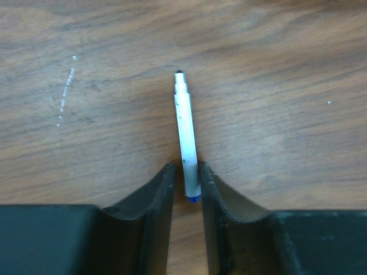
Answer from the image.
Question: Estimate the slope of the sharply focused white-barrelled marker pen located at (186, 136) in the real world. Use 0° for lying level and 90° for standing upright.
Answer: 2 degrees

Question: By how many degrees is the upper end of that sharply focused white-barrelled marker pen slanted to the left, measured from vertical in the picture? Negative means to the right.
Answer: 7

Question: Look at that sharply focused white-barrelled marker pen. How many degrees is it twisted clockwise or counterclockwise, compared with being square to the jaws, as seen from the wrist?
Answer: counterclockwise by 9 degrees

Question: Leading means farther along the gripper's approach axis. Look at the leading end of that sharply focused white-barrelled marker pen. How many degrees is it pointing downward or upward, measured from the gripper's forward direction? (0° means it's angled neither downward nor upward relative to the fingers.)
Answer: upward by 50 degrees

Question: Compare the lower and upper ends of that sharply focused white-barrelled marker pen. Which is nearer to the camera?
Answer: the upper end

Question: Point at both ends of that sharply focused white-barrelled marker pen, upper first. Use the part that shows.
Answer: (179, 70) and (194, 202)

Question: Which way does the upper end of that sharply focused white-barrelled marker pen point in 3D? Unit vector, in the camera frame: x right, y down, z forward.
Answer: x=-0.12, y=-0.98, z=-0.16

